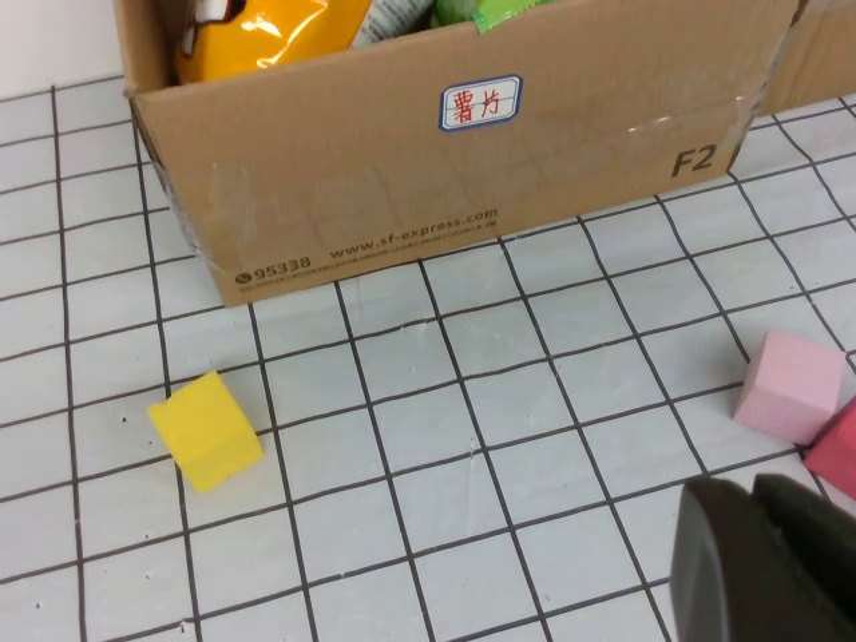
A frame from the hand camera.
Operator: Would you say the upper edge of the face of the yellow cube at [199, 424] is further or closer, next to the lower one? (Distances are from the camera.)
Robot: Further
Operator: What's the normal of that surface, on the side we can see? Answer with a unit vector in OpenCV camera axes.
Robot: [-0.01, -0.52, -0.86]
